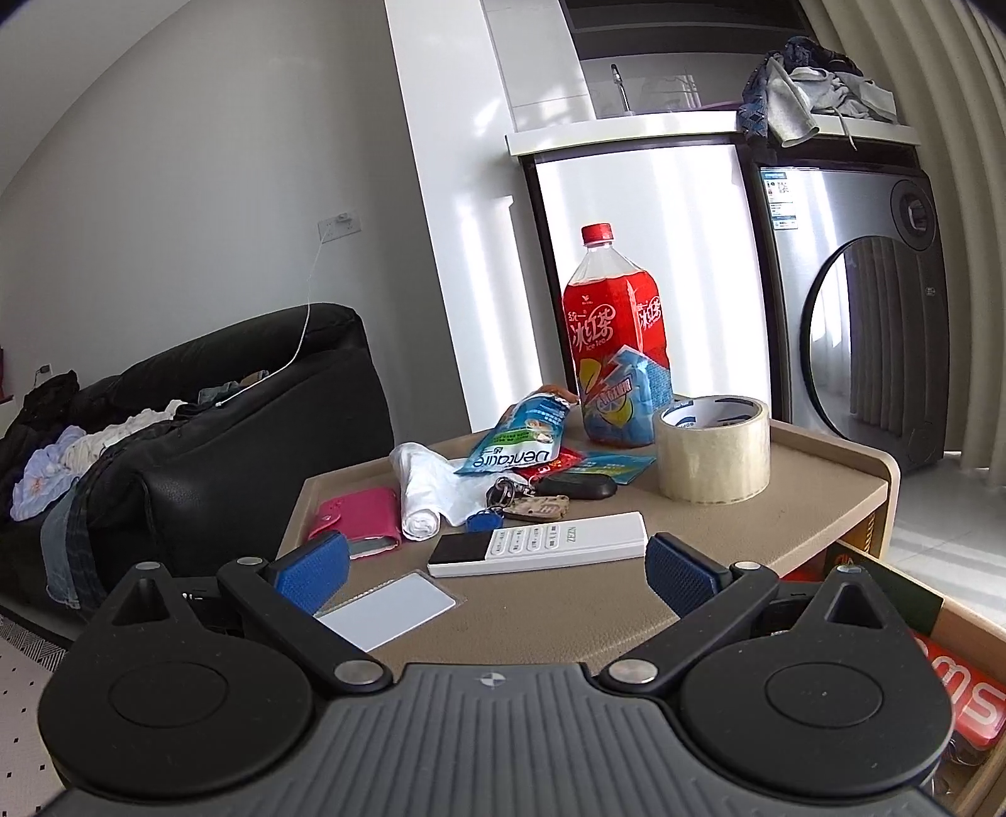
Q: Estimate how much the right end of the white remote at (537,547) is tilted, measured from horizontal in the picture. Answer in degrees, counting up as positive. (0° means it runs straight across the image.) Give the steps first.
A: Ends: right (646,532); left (427,558)
Result: 7
